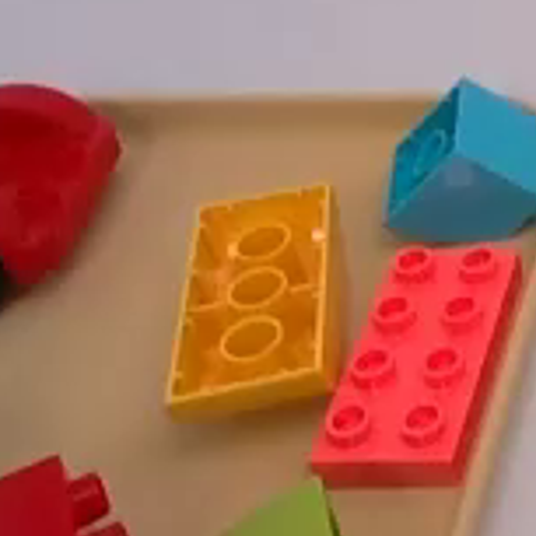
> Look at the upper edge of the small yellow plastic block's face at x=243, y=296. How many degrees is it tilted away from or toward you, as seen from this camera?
45° away from me
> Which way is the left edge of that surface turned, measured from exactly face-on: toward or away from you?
away from me
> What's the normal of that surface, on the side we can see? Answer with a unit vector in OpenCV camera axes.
x=-0.29, y=-0.69, z=-0.67
